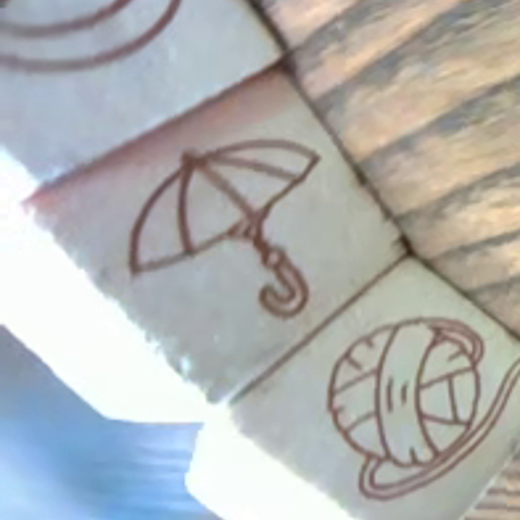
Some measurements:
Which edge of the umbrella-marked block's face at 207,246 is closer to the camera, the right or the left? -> left
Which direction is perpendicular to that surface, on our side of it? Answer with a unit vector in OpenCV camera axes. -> x=0.45, y=-0.06, z=-0.89
